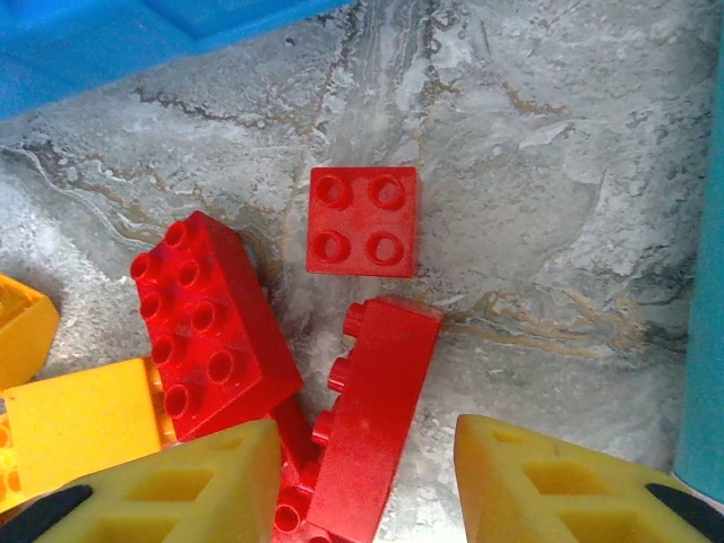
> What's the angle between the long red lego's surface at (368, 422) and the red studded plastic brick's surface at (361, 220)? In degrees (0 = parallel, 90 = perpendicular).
4 degrees
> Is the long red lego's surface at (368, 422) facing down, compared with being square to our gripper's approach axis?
no
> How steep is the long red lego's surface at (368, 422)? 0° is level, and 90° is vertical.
2 degrees
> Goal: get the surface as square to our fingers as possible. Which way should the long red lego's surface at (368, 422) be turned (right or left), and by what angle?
turn it 16 degrees right
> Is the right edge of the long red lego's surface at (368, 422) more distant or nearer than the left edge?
nearer
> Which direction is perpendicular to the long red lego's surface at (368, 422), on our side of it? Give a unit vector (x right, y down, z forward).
x=-0.26, y=0.00, z=-0.96
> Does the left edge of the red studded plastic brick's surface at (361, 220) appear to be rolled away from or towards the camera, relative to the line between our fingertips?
away
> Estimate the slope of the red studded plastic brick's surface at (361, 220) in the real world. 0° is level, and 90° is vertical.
2 degrees
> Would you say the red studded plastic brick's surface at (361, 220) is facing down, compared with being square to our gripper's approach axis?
no
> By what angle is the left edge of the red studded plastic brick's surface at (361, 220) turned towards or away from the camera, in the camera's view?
11 degrees away
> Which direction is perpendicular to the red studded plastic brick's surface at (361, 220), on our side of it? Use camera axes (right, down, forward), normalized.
x=-0.19, y=0.00, z=-0.98
